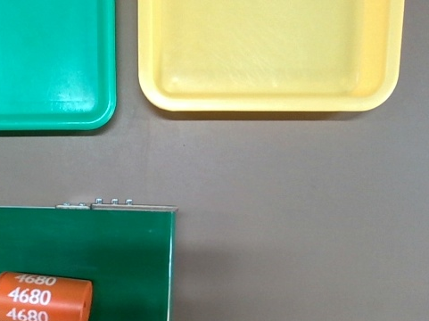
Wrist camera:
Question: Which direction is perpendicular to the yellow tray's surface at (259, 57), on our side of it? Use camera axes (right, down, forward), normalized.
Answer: x=0.18, y=-0.07, z=-0.98

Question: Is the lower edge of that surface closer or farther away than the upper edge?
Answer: closer

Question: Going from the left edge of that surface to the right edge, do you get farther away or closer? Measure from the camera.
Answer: farther away

